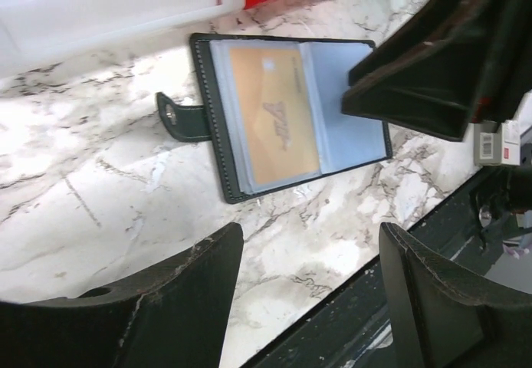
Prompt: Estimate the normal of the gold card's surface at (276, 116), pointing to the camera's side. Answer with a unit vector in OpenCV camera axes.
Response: (0.48, 0.01, -0.88)

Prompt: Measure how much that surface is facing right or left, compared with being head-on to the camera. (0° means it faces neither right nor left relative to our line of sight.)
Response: 31° right.

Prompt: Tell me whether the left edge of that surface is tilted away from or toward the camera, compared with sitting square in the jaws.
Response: Toward.

